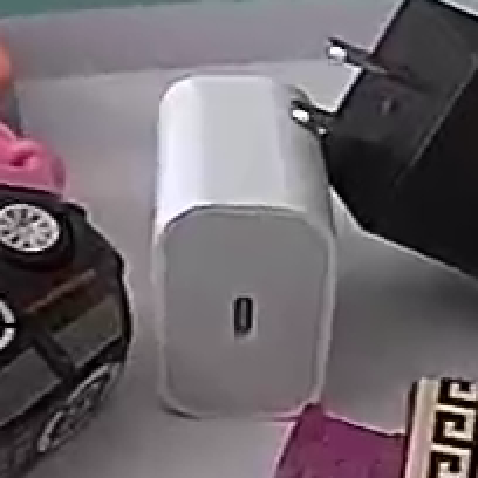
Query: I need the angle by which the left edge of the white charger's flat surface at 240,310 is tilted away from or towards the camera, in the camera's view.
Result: Towards by 2°
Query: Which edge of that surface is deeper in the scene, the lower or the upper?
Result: Lower
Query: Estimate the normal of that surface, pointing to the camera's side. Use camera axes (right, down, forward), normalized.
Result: x=0.02, y=0.56, z=-0.83
